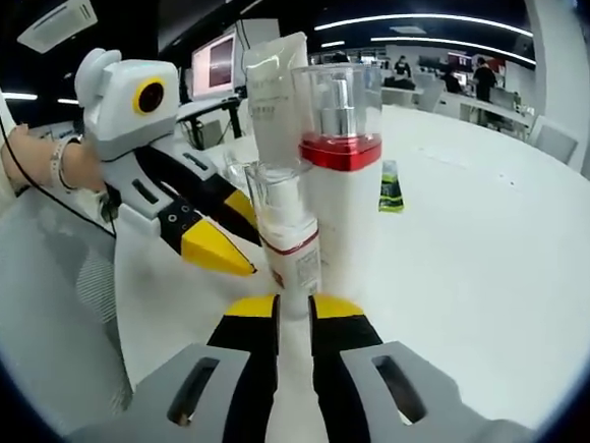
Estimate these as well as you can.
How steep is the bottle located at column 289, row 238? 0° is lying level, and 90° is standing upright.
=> 86°
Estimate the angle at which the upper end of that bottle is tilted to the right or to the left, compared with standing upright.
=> 1° to the left
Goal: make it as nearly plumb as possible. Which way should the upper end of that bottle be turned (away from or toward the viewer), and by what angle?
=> turn it 4° toward the viewer
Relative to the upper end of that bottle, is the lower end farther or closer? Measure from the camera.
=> farther
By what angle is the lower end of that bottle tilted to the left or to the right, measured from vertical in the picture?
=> 12° to the right
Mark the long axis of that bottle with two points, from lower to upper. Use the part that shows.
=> column 306, row 317 and column 274, row 159
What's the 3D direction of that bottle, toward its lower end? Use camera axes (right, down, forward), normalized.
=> [0.14, 0.82, 0.55]
